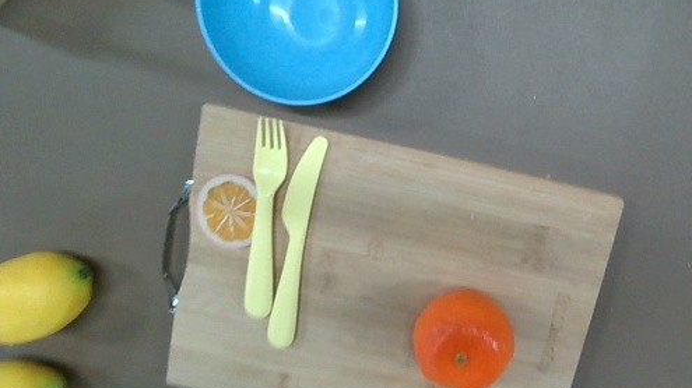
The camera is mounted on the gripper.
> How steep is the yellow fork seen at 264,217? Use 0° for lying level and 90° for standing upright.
1°
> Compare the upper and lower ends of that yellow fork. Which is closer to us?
The upper end
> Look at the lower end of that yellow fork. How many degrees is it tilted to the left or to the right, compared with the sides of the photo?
To the left by 5°
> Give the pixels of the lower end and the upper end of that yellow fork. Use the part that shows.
256,317 and 273,118
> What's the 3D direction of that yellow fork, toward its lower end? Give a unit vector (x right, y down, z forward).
[-0.11, 0.98, 0.18]
